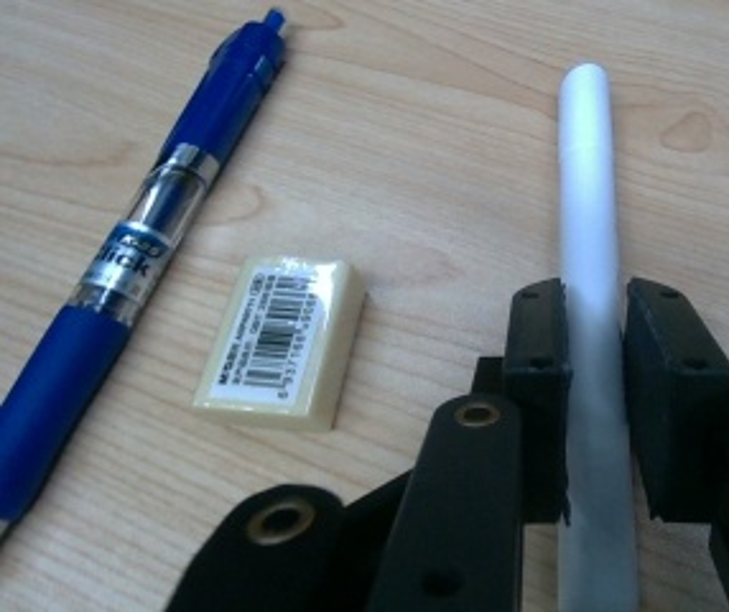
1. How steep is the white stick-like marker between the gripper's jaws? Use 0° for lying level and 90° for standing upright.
0°
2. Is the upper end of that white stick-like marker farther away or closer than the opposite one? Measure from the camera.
farther away
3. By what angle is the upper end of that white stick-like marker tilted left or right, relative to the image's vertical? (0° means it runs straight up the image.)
2° left
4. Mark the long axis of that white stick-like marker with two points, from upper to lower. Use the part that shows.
<585, 64> and <605, 611>
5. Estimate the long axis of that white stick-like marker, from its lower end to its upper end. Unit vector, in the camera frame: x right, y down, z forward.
[0.15, -0.89, 0.42]
